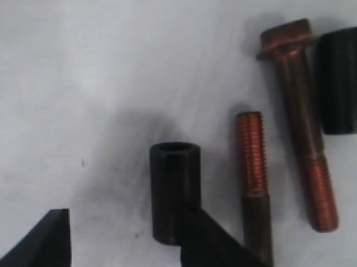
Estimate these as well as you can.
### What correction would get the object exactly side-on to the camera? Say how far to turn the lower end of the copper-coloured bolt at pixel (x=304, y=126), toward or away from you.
turn it 11° toward me

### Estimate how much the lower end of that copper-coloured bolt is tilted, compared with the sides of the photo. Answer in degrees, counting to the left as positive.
-12

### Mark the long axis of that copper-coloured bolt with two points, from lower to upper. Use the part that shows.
(x=326, y=232) and (x=284, y=24)

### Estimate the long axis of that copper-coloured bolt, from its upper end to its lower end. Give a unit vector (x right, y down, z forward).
x=0.23, y=0.96, z=0.13

